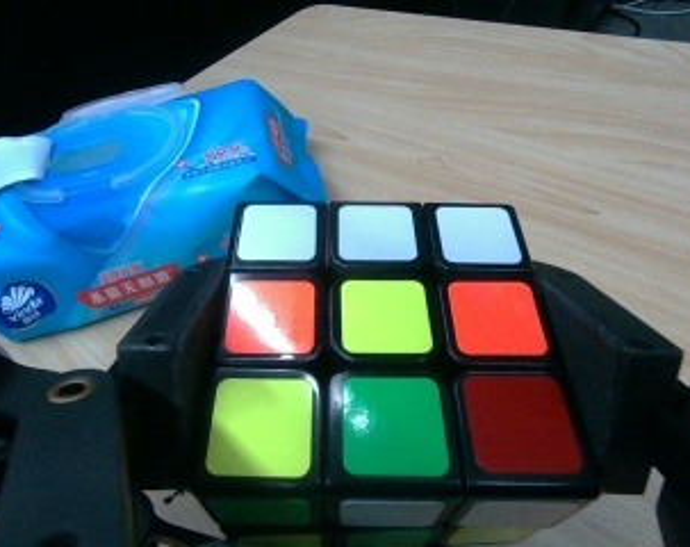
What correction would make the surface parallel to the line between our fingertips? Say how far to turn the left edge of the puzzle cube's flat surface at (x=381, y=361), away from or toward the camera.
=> turn it toward the camera by 1 degree
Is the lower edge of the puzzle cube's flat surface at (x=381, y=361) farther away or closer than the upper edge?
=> closer
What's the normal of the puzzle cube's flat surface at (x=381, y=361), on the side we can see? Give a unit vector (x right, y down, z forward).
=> x=0.03, y=-0.62, z=-0.78
